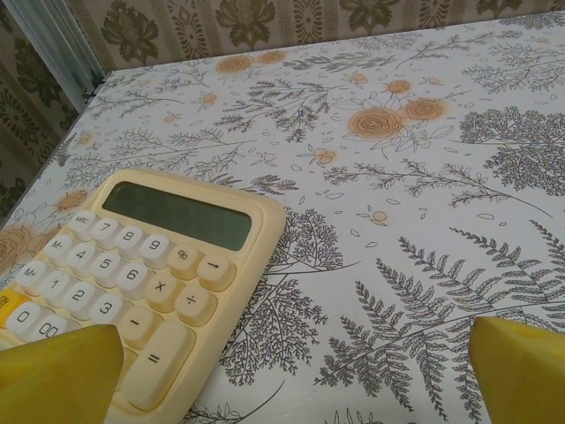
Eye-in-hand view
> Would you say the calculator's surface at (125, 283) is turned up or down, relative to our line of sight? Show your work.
Normal (right, down, forward): [-0.12, -0.65, -0.75]
Result: up
